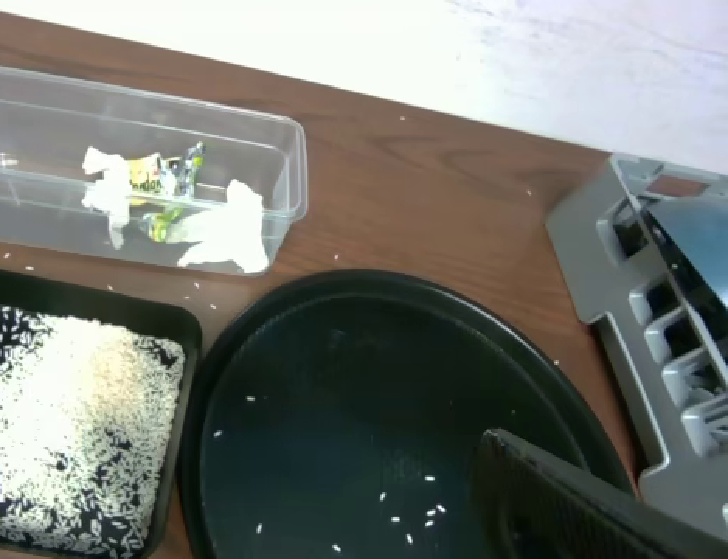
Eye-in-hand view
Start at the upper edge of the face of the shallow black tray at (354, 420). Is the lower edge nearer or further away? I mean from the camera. nearer
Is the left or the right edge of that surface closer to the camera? left
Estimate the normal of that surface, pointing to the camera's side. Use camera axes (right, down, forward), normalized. (0.36, -0.58, -0.73)
